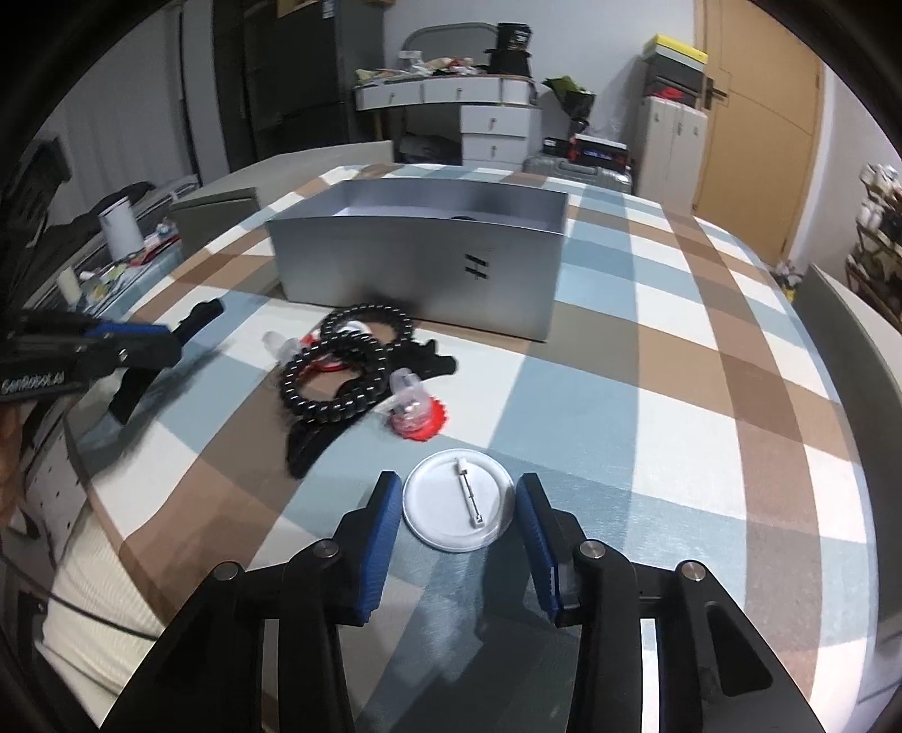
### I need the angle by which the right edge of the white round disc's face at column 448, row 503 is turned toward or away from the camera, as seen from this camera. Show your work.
Normal (right, down, forward): [-0.02, -0.72, -0.70]
Result: Toward by 2°.

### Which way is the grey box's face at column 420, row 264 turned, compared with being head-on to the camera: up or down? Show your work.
Normal (right, down, forward): [-0.31, 0.65, -0.70]
Result: Down.

